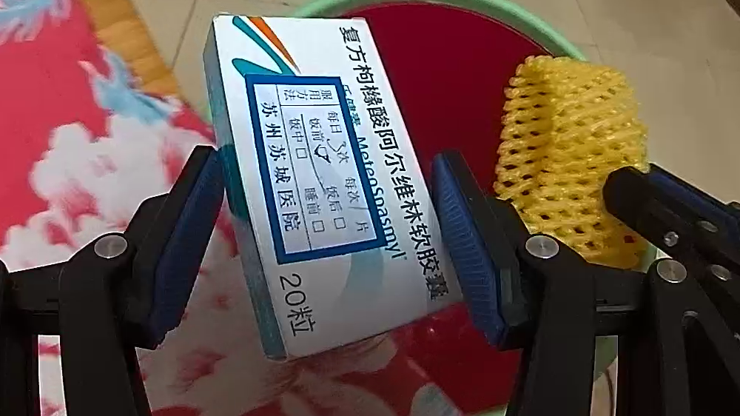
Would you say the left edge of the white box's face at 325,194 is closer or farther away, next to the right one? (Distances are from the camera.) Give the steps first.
Normal (right, down, forward): x=0.44, y=-0.17, z=-0.88
Result: closer
